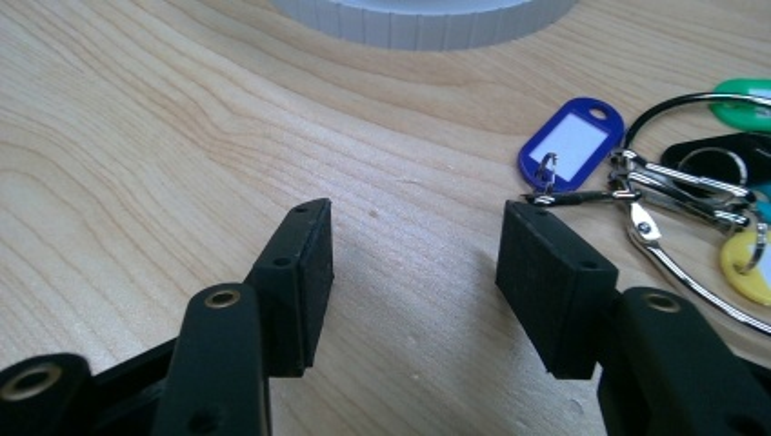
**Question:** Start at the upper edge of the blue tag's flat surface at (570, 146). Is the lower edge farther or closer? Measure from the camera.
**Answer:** closer

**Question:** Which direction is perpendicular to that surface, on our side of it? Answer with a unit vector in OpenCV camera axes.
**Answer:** [0.03, -0.51, -0.86]

